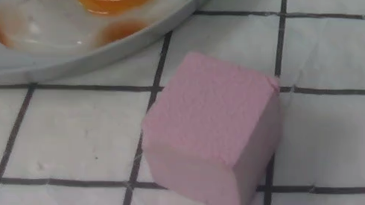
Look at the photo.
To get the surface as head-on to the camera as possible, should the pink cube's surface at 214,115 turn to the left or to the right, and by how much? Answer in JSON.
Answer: {"turn": "right", "degrees": 7}
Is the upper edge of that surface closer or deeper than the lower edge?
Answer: deeper
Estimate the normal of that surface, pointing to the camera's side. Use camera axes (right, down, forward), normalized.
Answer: [-0.14, -0.55, -0.82]
